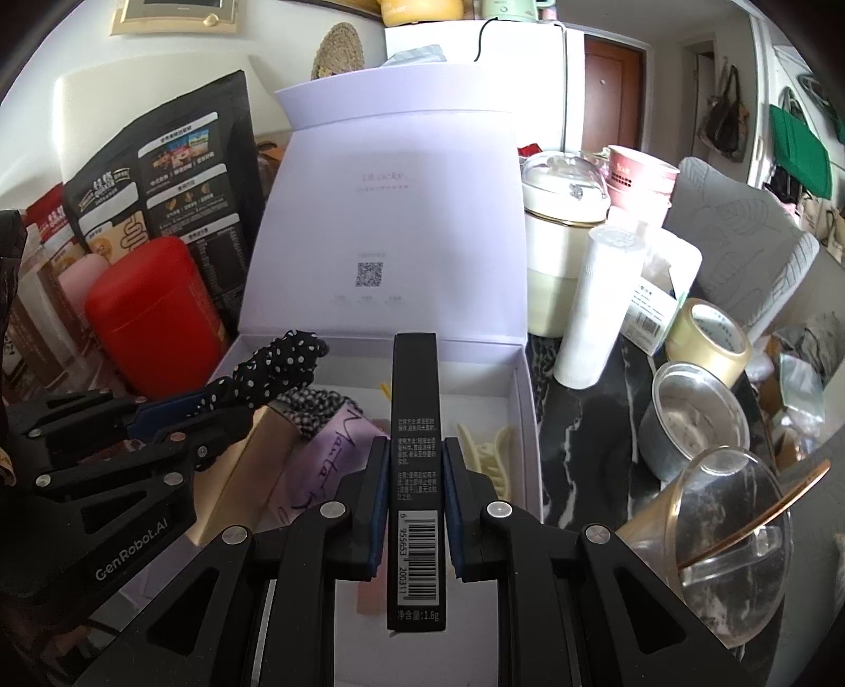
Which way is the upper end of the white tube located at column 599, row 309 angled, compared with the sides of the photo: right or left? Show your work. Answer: Ends: upper column 622, row 229; lower column 569, row 388
Result: Right.
